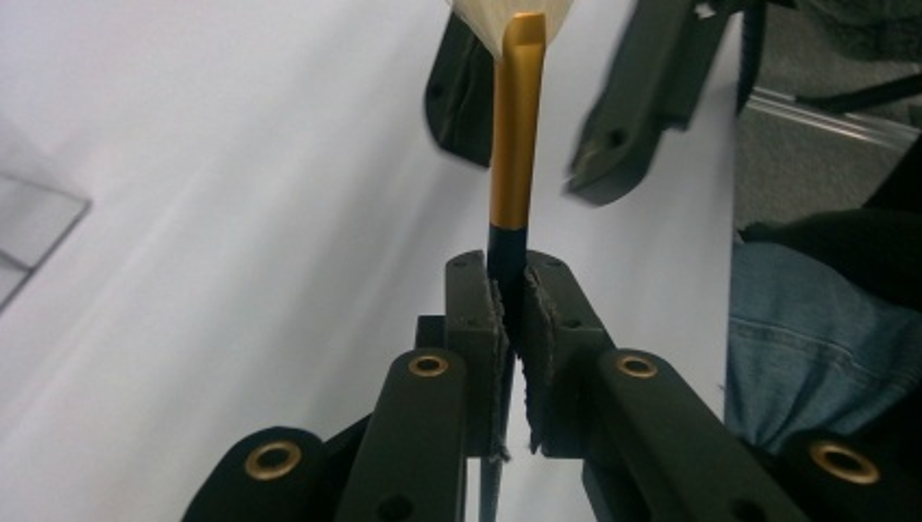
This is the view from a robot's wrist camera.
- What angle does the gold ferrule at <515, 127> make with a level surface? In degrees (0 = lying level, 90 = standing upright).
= 61°.
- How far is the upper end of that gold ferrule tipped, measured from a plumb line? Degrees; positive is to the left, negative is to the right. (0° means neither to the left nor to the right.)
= 11
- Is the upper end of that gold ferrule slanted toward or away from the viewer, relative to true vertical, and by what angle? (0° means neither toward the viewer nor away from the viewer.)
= Away from the viewer by 27°.
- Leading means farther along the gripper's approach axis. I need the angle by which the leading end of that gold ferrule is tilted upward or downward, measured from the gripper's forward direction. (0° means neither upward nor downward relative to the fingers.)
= Downward by 74°.
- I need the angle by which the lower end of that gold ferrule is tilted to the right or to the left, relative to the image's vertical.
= To the left by 3°.
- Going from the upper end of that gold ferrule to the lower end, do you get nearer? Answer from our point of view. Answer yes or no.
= No.
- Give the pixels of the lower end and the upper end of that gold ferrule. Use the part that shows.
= <510, 229> and <520, 13>
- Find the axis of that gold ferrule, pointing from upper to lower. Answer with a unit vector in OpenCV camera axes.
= x=0.02, y=0.83, z=0.55
